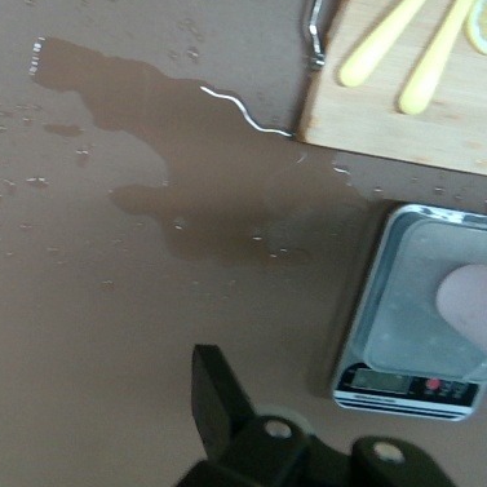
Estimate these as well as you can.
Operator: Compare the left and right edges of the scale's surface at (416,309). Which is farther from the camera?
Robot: right
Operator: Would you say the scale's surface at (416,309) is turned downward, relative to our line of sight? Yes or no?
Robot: yes
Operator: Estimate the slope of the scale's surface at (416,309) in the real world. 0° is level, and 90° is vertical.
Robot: 1°
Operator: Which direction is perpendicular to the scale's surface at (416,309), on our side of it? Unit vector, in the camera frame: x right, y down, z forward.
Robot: x=0.34, y=0.35, z=-0.87
